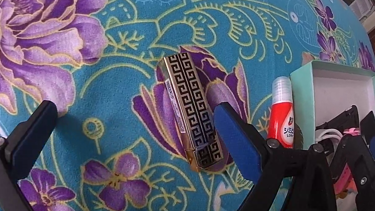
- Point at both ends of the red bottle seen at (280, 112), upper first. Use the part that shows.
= (283, 76) and (273, 147)
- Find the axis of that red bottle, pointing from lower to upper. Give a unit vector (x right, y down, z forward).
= x=0.28, y=-0.93, z=0.25
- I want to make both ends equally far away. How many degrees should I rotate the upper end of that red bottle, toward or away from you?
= Turn it 17 degrees toward me.
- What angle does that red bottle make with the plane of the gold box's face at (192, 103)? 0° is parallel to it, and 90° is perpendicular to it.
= 1 degree.
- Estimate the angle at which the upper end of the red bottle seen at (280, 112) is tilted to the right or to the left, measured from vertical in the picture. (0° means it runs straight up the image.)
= 7 degrees right.
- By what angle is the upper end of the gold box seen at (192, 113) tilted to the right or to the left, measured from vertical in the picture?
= 17 degrees left.
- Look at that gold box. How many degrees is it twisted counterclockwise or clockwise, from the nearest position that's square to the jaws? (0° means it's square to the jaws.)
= 18 degrees CCW.
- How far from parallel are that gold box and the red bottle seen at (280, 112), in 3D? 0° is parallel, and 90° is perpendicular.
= 37 degrees.
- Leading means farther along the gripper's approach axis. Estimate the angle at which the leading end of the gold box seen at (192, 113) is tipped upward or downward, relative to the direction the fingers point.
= 52 degrees up.
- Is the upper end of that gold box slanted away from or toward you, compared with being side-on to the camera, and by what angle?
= 4 degrees toward.
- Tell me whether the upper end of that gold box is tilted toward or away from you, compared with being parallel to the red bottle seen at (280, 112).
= Toward.
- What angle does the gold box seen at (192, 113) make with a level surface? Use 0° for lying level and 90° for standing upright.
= 2 degrees.
